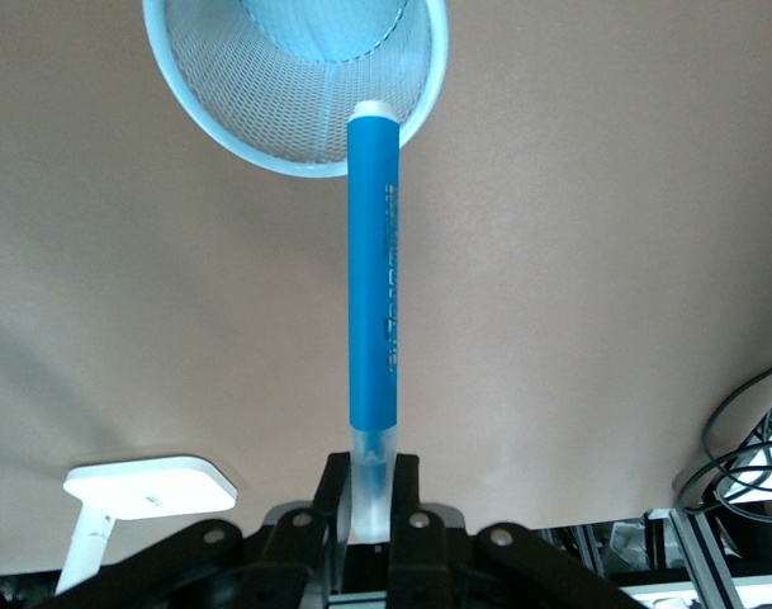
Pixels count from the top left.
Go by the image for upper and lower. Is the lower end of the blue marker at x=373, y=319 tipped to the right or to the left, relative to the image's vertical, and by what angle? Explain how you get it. Ends: lower x=375, y=542; upper x=371, y=101
Result: To the right by 1°.
